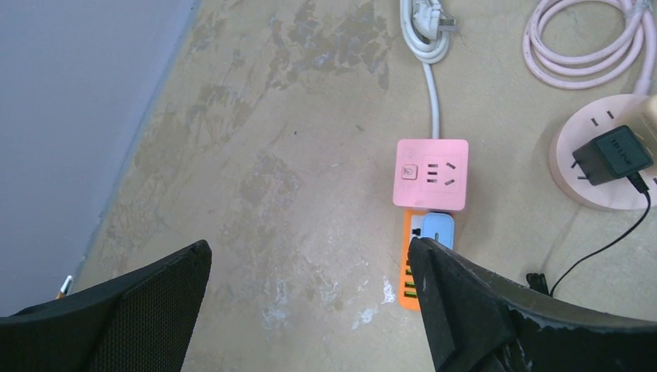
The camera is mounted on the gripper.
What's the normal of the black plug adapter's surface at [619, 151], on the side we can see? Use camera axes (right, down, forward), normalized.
[-0.38, -0.08, -0.92]

